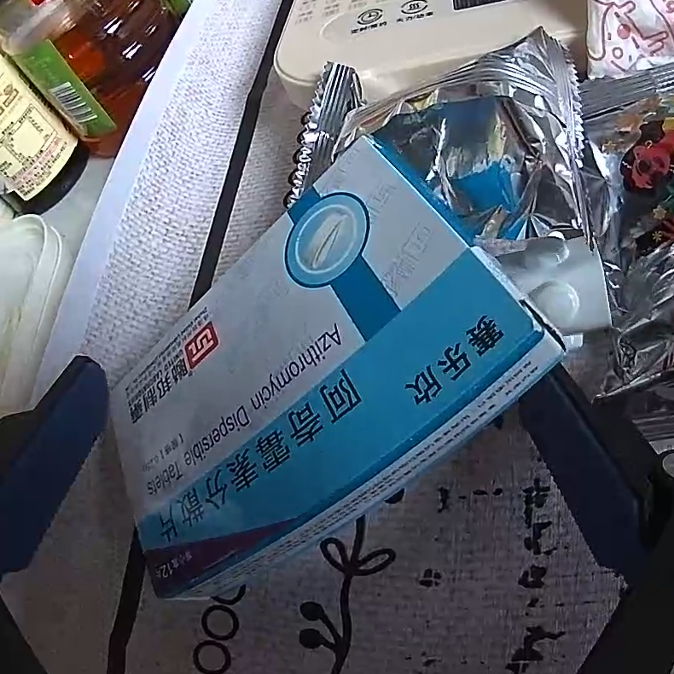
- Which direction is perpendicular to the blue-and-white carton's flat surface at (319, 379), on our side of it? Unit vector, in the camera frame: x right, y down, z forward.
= x=-0.55, y=-0.24, z=-0.80
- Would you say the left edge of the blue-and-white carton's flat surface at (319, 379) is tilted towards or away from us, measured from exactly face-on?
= away from us
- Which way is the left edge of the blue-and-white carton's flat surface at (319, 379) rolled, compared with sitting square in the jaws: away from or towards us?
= away from us
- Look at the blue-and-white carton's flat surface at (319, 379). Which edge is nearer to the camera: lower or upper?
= the lower edge
